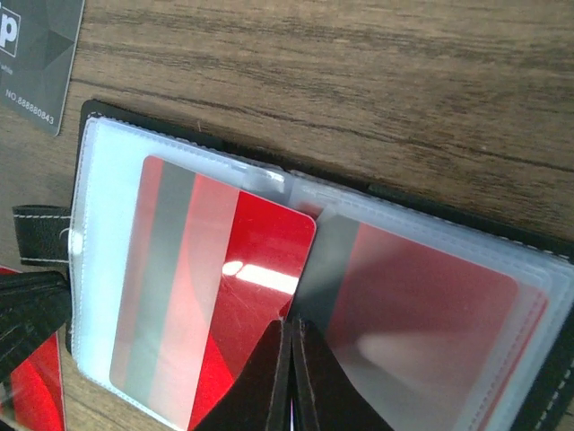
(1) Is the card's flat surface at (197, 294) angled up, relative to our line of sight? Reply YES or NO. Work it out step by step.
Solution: Normal (right, down, forward): [-0.35, 0.20, -0.92]
Result: NO
